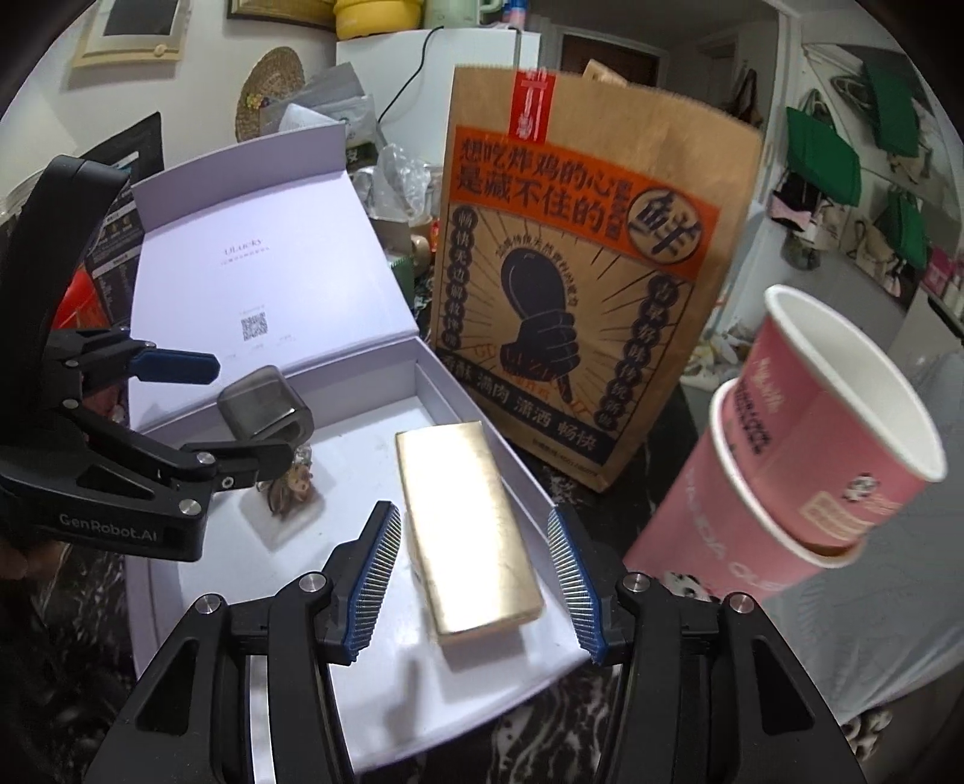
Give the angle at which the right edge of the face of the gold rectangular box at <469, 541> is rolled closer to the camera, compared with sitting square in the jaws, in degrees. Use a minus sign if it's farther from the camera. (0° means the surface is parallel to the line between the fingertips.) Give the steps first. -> Normal (right, down, forward): (0.05, -0.72, -0.69)
Line between the fingertips: (1.00, 0.00, 0.02)
Result: -2
